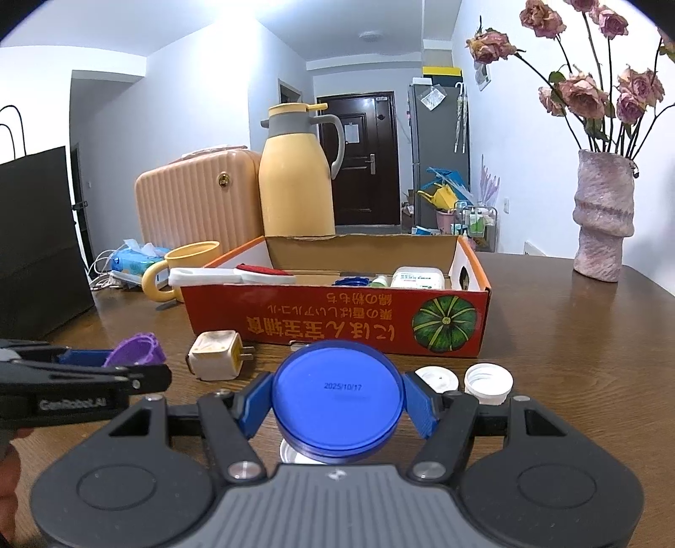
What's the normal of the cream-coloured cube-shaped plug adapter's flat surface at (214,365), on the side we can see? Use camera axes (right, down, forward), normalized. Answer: [0.08, 0.29, -0.95]
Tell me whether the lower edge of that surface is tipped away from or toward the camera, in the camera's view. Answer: Away from the camera
